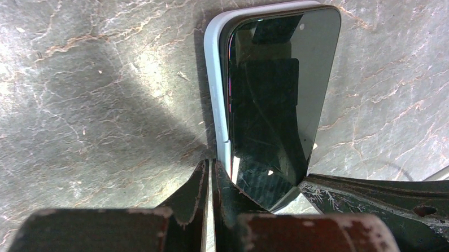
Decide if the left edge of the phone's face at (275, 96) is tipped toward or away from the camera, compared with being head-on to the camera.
toward
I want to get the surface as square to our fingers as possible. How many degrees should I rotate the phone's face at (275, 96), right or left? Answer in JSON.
{"turn": "left", "degrees": 30}
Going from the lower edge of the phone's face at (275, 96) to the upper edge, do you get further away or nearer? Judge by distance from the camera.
nearer
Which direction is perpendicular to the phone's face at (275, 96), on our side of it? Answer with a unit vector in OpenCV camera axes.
(0.51, 0.40, -0.76)
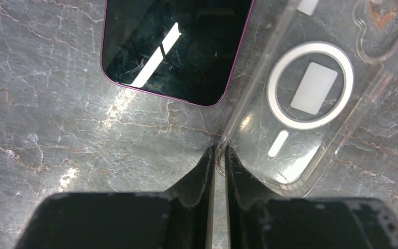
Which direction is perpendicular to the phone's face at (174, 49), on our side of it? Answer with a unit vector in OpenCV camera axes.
(-0.04, 0.33, -0.94)
